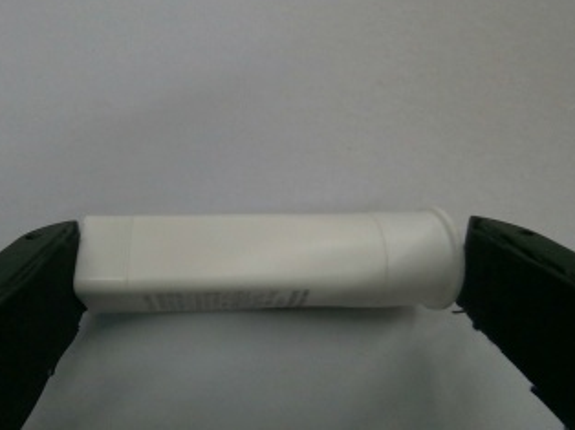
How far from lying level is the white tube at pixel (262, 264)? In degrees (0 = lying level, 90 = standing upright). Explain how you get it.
Ends: right (463, 262); left (76, 265)
Axis, left to right (right, down, forward): [0.98, 0.00, 0.18]
Up: [0.20, -0.47, -0.86]
Result: 3°.
